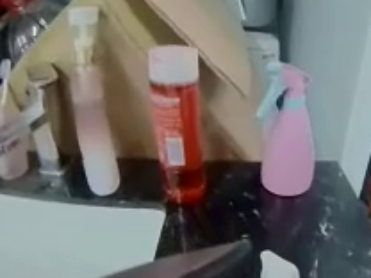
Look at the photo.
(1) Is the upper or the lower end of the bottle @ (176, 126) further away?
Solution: the lower end
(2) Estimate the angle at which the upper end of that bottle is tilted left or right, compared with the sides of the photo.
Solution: 7 degrees left
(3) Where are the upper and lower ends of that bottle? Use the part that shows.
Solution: (170, 47) and (189, 203)
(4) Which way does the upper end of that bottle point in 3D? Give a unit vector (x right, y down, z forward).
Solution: [-0.11, -0.88, -0.46]
